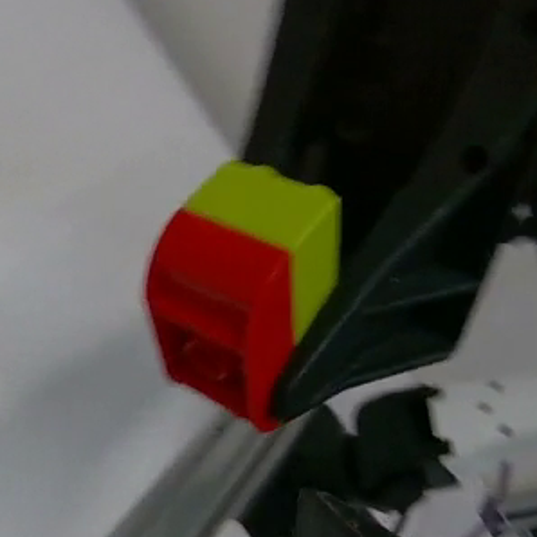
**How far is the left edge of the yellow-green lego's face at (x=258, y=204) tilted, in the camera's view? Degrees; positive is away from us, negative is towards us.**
4

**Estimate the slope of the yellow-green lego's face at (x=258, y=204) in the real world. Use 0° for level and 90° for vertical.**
49°

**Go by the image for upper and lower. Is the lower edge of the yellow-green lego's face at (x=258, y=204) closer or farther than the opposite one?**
Closer

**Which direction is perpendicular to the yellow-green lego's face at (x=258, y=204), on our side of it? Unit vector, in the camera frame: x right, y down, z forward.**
(-0.03, -0.68, -0.73)

